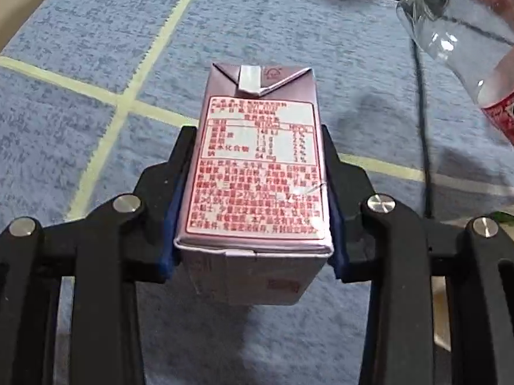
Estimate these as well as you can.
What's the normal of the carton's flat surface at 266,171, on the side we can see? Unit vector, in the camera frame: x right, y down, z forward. (0.05, -0.49, -0.87)
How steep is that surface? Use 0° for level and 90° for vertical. 12 degrees.
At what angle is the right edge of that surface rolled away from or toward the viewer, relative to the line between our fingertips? 2 degrees away.
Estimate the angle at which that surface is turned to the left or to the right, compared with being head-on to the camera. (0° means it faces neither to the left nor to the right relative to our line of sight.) 5 degrees right.
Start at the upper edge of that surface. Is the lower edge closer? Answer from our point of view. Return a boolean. True
